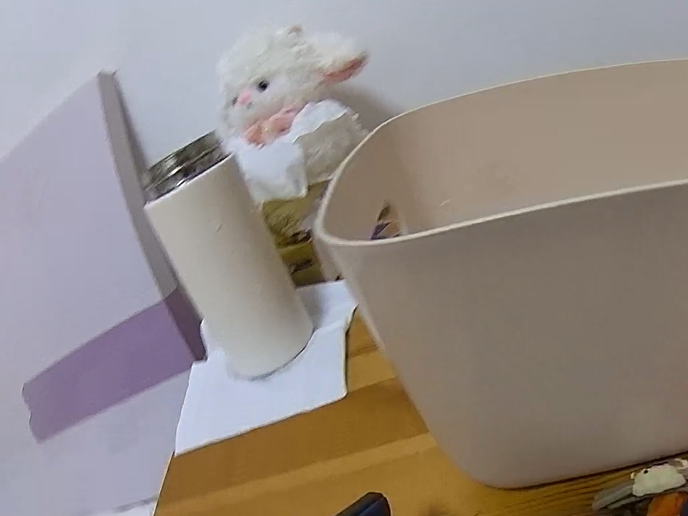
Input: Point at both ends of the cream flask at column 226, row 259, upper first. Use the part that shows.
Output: column 176, row 151 and column 284, row 364
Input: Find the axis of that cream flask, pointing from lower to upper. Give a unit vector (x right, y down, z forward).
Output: x=-0.38, y=-0.85, z=-0.37
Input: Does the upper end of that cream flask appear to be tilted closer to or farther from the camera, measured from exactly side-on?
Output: Closer to the camera.
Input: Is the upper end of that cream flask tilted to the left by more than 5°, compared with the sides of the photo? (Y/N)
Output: Y
